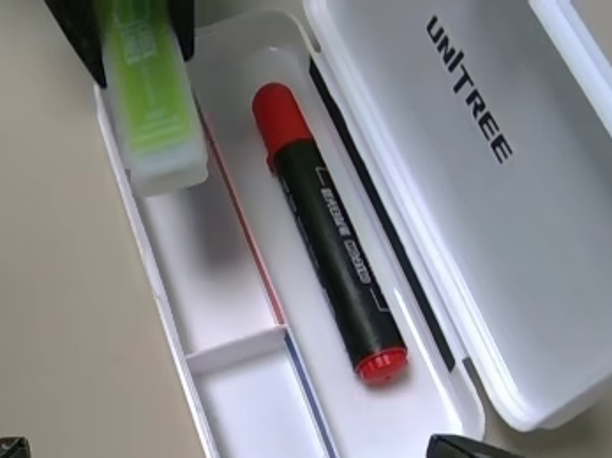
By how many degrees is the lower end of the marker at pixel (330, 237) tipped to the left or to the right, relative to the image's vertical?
22 degrees to the right
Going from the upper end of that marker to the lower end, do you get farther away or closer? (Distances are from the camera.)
closer
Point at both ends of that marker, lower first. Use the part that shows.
(389, 380) and (266, 85)
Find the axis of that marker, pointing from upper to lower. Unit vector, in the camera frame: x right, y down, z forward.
x=0.34, y=0.79, z=-0.51
